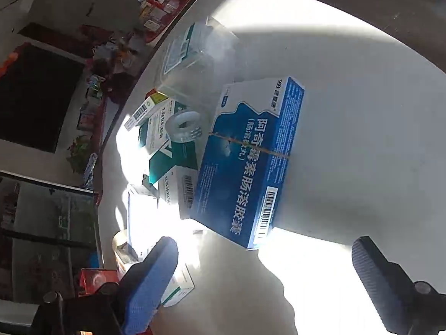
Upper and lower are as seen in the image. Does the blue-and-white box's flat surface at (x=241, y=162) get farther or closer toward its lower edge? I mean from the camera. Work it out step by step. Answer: Normal (right, down, forward): [-0.70, -0.19, -0.68]
Result: closer
